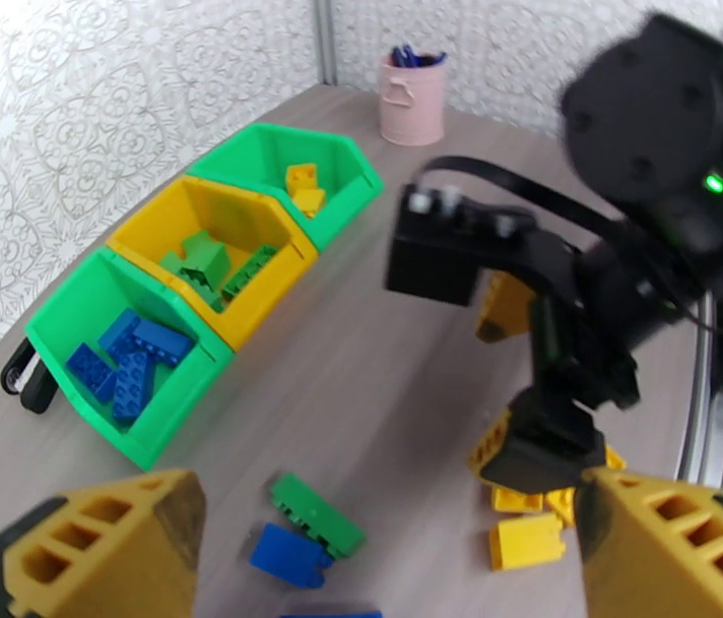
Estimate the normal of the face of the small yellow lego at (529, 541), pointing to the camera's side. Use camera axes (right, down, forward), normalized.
x=-0.05, y=-0.63, z=-0.78

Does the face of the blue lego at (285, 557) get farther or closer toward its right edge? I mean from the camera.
Closer.

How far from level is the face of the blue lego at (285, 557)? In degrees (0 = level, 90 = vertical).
1°.

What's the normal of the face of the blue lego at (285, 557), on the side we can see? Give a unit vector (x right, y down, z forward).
x=-0.08, y=-0.61, z=-0.78

